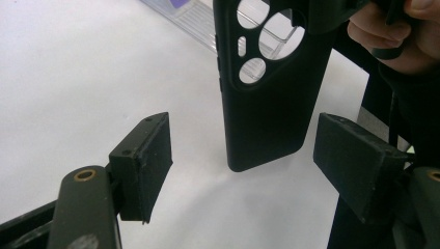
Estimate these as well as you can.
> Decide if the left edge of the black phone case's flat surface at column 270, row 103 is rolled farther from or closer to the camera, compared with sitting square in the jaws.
closer
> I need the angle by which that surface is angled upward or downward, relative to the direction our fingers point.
28° down
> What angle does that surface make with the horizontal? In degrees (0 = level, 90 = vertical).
73°
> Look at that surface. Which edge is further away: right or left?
right
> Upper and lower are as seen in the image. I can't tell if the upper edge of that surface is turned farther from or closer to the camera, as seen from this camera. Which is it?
closer
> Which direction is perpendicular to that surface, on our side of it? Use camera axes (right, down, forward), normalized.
[0.33, 0.67, -0.66]
